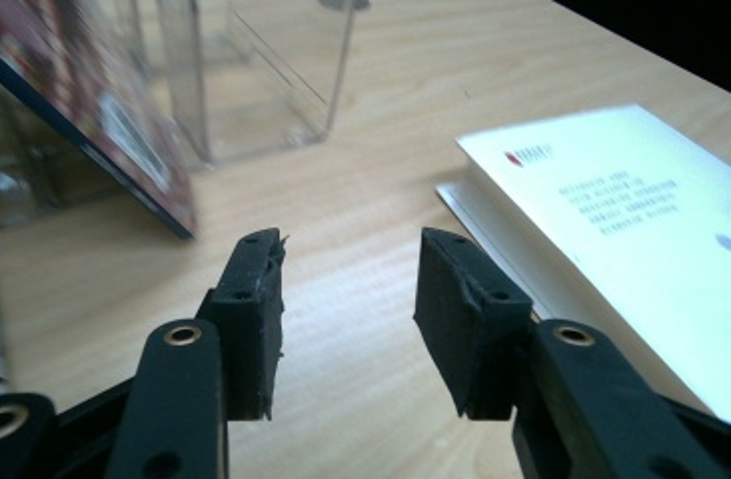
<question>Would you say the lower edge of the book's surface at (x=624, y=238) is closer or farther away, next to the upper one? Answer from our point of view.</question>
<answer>Closer</answer>
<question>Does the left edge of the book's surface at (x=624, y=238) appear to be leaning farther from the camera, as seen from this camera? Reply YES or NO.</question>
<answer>NO</answer>
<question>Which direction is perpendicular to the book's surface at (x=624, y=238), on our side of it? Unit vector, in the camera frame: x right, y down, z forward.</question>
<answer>x=0.21, y=-0.63, z=-0.74</answer>
